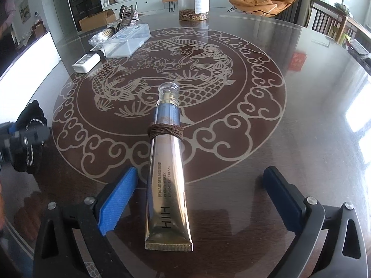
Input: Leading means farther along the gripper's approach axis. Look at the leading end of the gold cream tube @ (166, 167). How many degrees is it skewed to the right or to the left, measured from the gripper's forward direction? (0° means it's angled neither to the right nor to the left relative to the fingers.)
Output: left by 7°
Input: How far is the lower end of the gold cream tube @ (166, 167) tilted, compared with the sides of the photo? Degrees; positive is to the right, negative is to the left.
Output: 0
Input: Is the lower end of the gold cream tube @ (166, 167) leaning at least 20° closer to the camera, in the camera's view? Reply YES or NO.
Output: YES
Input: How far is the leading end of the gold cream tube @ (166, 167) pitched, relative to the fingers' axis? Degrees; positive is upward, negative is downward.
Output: 37
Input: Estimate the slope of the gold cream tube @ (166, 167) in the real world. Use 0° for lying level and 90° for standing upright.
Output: 2°
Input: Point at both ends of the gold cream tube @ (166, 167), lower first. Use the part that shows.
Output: (169, 252) and (169, 81)
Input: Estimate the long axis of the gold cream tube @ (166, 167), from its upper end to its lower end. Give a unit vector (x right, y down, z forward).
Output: [0.05, 0.84, -0.54]
